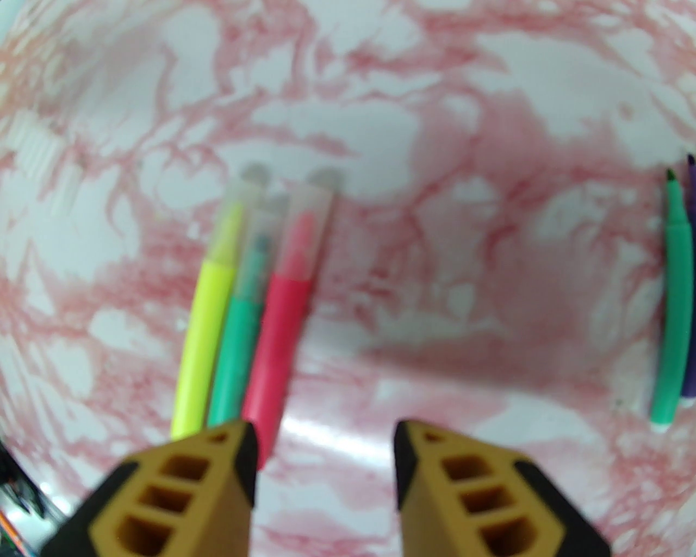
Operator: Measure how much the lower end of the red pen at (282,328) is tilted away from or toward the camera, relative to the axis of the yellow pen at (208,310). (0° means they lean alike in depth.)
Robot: 1° toward.
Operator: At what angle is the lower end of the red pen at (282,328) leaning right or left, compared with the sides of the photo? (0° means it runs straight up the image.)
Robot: 12° left.
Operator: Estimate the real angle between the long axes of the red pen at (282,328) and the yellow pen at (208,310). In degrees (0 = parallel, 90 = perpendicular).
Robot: 2°.
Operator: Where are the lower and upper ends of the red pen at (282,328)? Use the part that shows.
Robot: (253,467) and (315,185)
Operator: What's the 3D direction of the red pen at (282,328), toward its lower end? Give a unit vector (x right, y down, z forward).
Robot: x=-0.23, y=0.97, z=0.06
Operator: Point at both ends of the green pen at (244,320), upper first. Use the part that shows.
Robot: (270,208) and (223,430)
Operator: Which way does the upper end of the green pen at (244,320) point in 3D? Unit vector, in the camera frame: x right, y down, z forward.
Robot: x=0.25, y=-0.97, z=-0.07
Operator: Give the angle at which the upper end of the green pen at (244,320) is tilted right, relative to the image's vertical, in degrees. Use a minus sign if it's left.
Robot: 12
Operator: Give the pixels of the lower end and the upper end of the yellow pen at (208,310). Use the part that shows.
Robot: (185,442) and (242,177)
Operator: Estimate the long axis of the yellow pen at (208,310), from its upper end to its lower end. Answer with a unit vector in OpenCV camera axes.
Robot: x=-0.27, y=0.96, z=0.06
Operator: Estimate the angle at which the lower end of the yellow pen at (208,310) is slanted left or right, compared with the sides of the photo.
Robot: 12° left.
